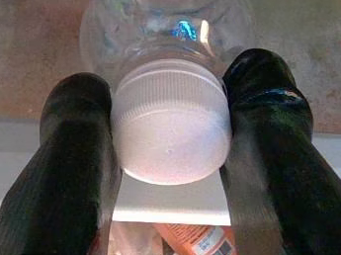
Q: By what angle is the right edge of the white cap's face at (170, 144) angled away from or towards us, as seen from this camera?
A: Towards us by 3°
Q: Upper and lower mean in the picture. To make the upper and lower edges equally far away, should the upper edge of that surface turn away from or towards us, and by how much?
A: Turn it away from us by 29°
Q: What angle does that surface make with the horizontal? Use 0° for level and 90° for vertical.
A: 60°
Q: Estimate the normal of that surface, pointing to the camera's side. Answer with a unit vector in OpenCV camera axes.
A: [-0.04, 0.45, -0.89]
